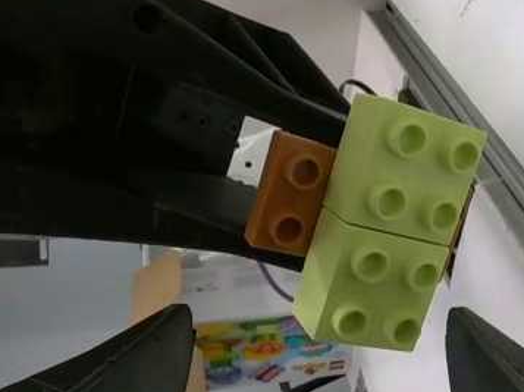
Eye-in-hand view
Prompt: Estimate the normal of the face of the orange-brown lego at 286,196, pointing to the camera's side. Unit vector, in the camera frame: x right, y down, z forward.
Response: (-0.06, 0.20, -0.98)

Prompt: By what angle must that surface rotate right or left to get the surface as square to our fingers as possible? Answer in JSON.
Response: {"turn": "left", "degrees": 6}

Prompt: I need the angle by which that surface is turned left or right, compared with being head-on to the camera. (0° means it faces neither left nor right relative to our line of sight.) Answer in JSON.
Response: {"direction": "left", "degrees": 1}

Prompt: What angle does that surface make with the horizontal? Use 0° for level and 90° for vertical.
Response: 81 deg

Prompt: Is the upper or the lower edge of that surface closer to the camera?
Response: upper

